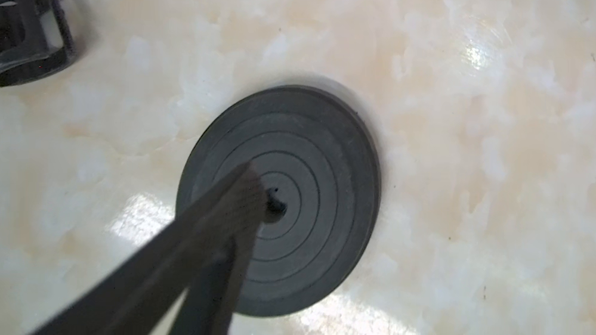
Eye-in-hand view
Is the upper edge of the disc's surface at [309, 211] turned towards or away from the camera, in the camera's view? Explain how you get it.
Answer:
Normal (right, down, forward): (-0.26, 0.27, -0.93)
Result: towards
